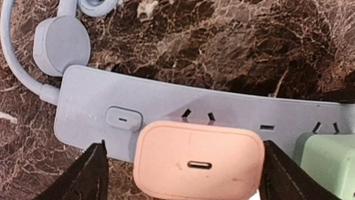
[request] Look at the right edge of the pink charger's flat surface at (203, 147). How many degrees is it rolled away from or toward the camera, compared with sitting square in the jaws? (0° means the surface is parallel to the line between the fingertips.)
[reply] 2 degrees away
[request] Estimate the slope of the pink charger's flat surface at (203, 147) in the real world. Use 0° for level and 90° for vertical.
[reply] 3 degrees
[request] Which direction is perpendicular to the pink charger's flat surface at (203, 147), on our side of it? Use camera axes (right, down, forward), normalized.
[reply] [0.01, 0.01, -1.00]
